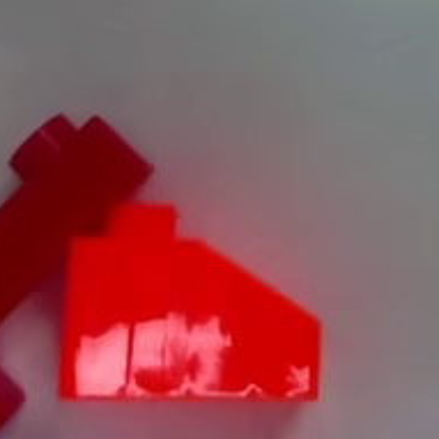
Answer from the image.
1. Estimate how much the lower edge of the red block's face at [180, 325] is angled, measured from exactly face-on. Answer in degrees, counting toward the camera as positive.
-4
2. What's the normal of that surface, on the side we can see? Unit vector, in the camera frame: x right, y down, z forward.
x=0.01, y=0.00, z=-1.00
